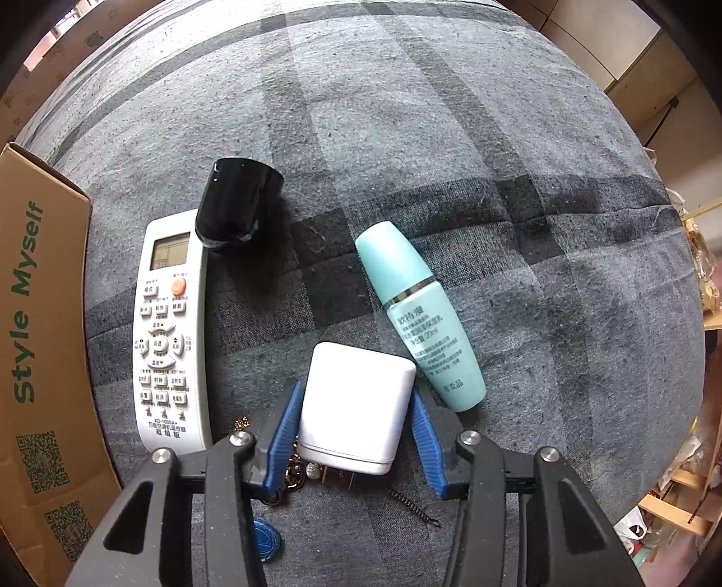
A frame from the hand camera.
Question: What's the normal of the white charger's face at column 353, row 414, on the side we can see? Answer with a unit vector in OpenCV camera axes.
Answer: [-0.01, -0.21, -0.98]

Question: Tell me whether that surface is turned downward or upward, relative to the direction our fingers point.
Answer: Upward

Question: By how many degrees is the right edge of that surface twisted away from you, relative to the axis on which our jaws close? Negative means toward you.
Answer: -2

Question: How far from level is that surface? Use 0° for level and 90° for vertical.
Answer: 2 degrees

